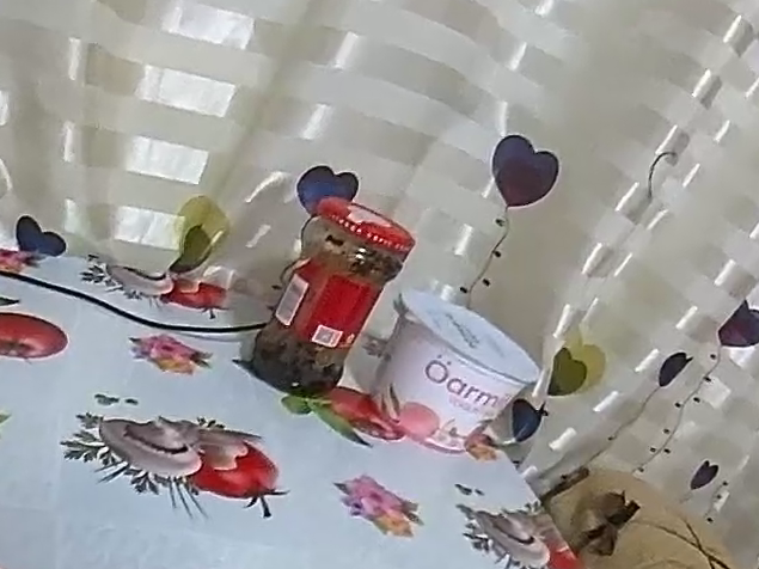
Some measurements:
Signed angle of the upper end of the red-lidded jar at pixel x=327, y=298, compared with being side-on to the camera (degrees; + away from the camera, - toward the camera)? -18
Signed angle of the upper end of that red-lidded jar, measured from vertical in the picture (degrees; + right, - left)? 28
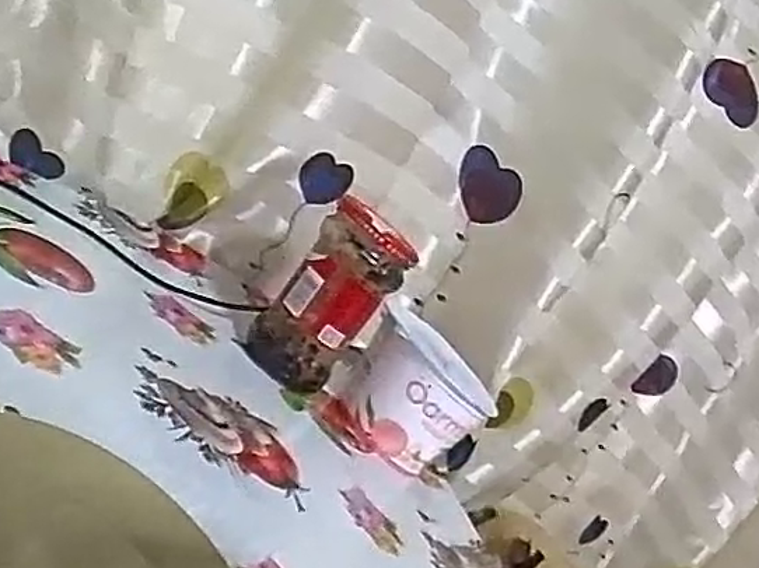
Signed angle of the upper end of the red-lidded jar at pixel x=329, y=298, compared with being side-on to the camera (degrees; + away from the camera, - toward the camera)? -12
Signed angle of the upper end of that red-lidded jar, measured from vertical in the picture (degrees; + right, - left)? 35
